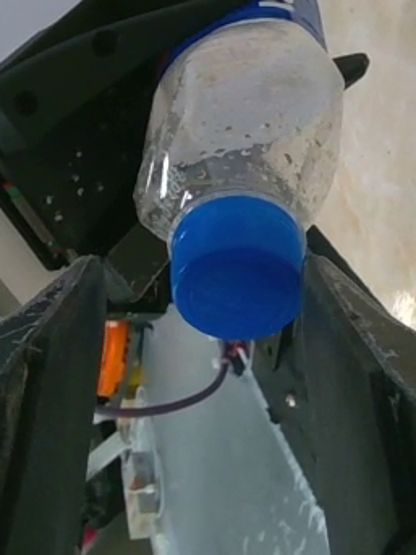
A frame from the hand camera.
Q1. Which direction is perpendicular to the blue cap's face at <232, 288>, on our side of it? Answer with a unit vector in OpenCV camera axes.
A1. [-0.09, 0.56, -0.82]

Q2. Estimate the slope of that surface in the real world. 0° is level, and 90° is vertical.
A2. 69°

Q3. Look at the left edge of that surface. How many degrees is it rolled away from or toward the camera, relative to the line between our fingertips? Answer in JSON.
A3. {"direction": "away", "degrees": 4}

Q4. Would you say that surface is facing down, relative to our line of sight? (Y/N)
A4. Y

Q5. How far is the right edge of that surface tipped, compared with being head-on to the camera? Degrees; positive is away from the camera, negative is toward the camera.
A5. -4

